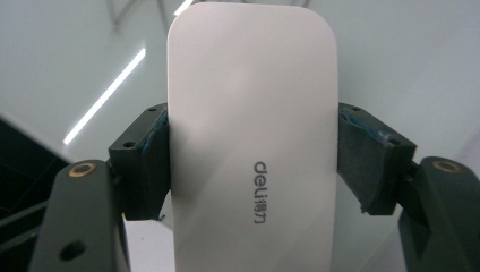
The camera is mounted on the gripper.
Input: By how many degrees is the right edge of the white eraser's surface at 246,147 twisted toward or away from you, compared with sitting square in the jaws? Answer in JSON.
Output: {"direction": "away", "degrees": 4}
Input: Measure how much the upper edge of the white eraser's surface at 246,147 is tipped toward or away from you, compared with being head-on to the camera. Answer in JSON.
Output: {"direction": "toward", "degrees": 5}
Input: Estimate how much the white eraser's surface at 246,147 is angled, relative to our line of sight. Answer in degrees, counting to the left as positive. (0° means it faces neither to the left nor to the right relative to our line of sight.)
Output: -6
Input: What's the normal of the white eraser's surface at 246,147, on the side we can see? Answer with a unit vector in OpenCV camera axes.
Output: [0.07, 0.05, -1.00]
